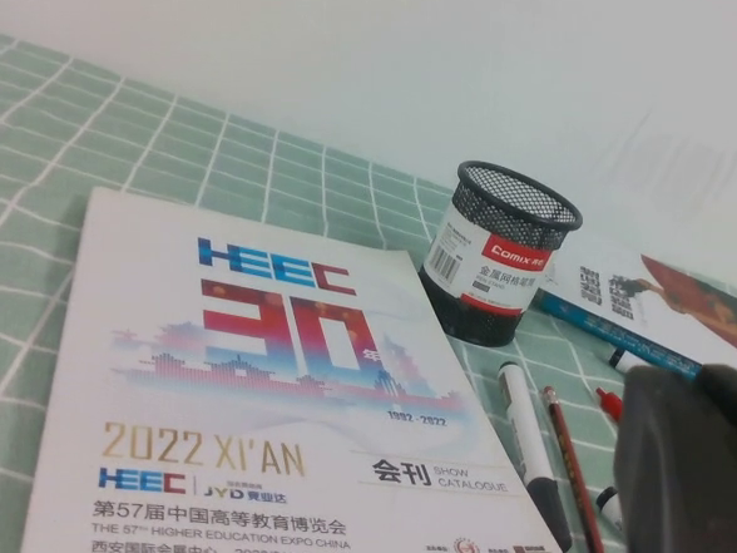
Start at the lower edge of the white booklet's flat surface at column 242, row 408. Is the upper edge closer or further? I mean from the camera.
further
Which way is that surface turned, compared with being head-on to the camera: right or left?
right
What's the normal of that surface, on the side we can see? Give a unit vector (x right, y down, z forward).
x=0.35, y=-0.84, z=-0.42
